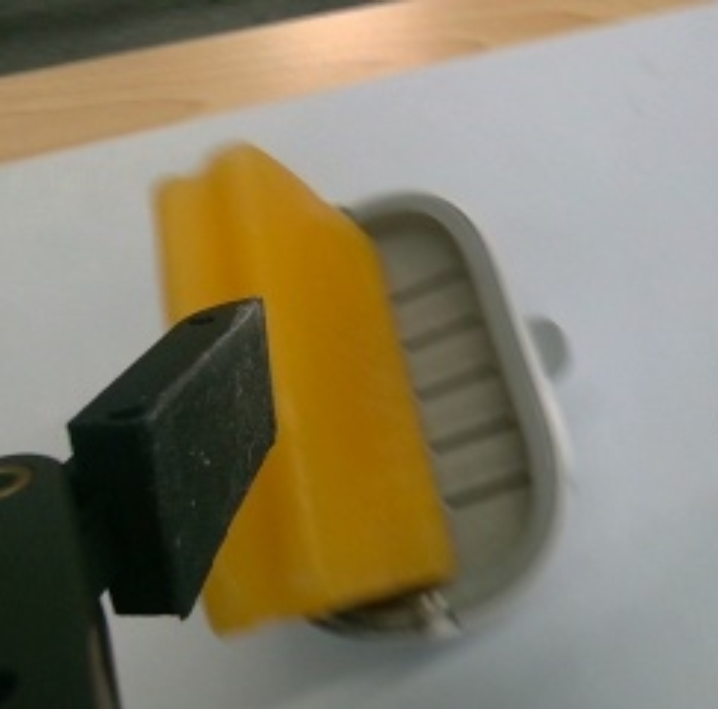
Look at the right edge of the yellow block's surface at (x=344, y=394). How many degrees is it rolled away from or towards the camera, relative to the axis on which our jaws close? 59 degrees away from the camera
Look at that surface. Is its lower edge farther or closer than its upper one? closer
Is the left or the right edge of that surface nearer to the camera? the left edge
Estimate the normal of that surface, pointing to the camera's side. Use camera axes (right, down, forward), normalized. x=0.79, y=-0.36, z=-0.50
